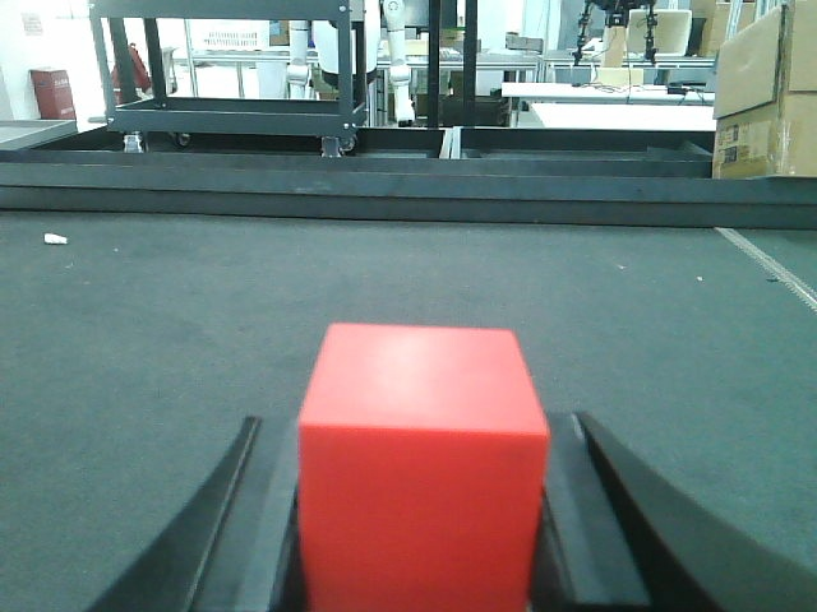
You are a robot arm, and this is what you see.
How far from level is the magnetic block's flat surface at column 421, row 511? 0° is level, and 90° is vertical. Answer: 89°
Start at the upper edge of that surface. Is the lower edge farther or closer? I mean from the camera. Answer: farther
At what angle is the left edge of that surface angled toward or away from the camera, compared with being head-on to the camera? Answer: 2° toward
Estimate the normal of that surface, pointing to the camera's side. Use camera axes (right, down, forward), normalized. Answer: [0.01, 0.42, -0.91]
